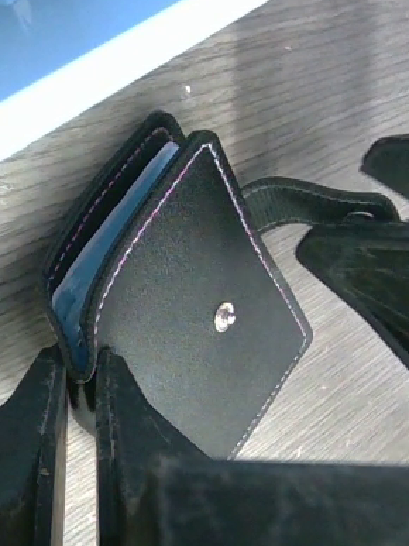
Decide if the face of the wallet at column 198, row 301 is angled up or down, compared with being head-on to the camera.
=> down
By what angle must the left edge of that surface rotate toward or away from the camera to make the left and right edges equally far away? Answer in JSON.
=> {"turn": "away", "degrees": 53}
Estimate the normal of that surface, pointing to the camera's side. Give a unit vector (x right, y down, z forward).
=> [0.77, 0.26, -0.58]
